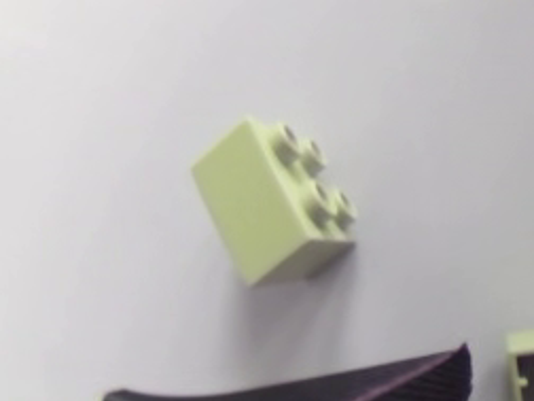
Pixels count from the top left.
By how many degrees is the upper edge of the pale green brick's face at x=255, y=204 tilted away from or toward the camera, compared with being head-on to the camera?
5 degrees away from the camera
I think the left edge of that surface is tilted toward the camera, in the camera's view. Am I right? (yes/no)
no
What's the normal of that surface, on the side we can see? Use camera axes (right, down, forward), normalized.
[-0.47, -0.08, -0.88]
